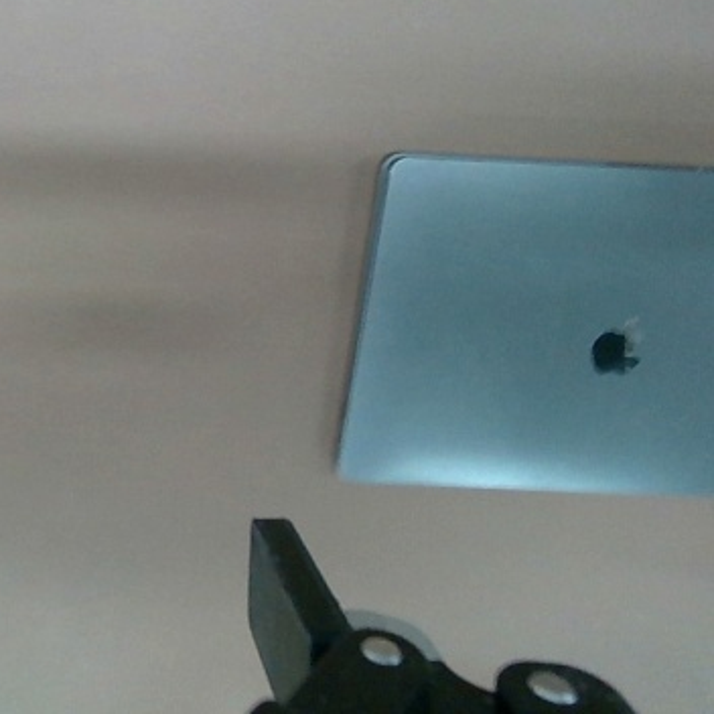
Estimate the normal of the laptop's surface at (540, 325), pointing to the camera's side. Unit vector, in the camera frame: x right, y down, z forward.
[0.31, 0.42, -0.85]

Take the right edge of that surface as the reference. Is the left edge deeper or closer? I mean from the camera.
Closer.

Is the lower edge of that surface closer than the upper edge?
No.

